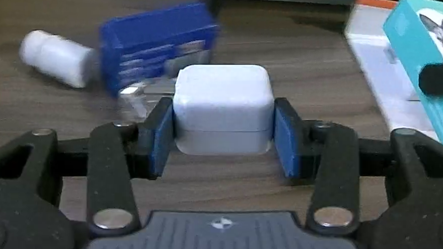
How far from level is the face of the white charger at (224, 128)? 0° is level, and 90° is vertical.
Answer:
68°
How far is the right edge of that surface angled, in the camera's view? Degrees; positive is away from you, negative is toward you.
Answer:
-1
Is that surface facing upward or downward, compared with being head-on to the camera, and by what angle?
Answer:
30° downward
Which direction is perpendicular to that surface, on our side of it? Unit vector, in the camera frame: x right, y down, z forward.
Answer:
(-0.02, 0.49, -0.87)
